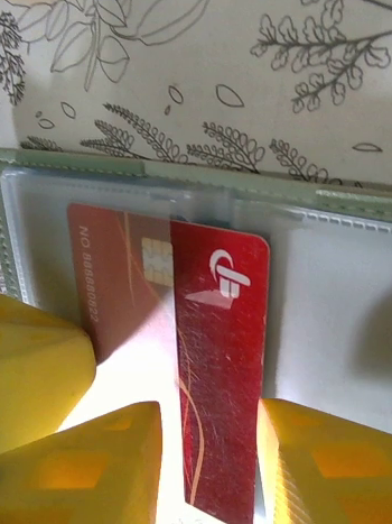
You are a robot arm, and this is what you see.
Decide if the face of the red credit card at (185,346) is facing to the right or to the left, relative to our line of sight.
Left.
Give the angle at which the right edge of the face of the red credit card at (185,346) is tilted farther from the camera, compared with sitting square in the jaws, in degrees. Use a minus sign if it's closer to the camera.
-32
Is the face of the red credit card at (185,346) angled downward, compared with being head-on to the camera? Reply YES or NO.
YES
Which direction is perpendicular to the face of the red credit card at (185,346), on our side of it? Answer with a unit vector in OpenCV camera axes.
x=-0.54, y=0.34, z=-0.77
